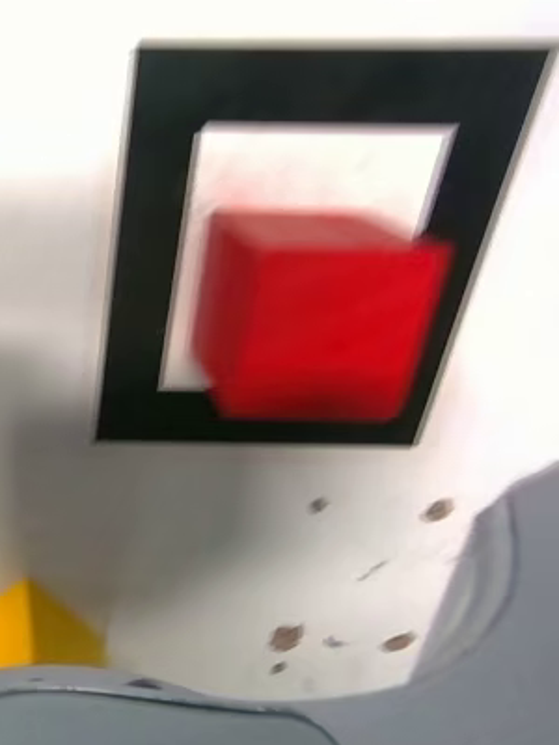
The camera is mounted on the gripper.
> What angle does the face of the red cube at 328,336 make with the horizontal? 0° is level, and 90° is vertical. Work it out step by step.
Normal (right, down, forward): [0.32, 0.40, -0.86]
Up: [0.34, 0.39, -0.86]
Result: 1 deg
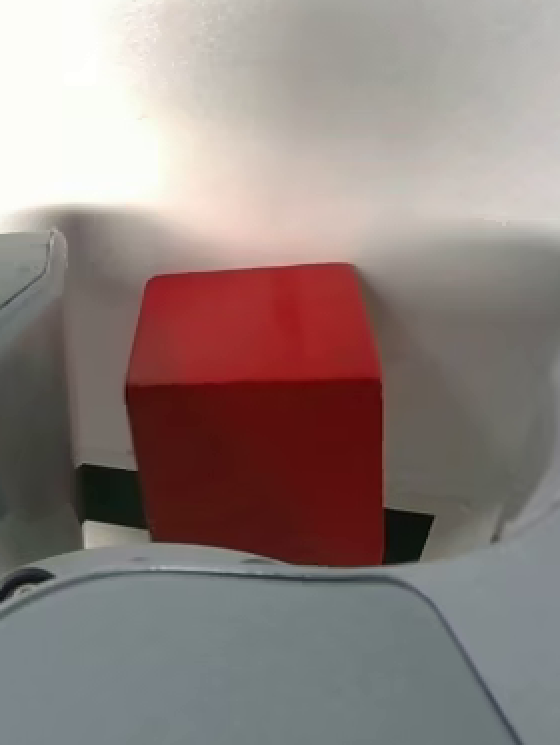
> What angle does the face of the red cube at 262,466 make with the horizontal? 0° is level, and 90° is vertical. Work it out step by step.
Normal (right, down, forward): [0.08, 0.50, -0.86]
Up: [0.04, 0.54, -0.84]
Result: 3 deg
